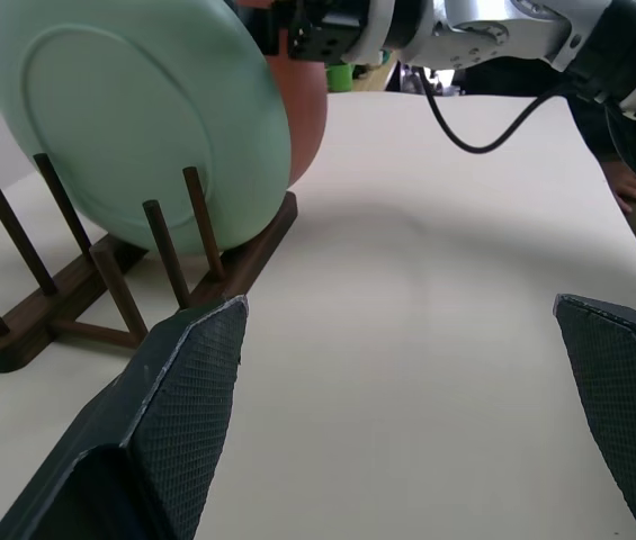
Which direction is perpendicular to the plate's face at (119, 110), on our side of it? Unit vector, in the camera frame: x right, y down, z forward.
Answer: x=-0.30, y=0.61, z=-0.73
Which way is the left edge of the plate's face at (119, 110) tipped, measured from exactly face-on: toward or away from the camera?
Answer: away from the camera
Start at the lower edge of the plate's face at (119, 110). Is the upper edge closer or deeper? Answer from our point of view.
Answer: closer
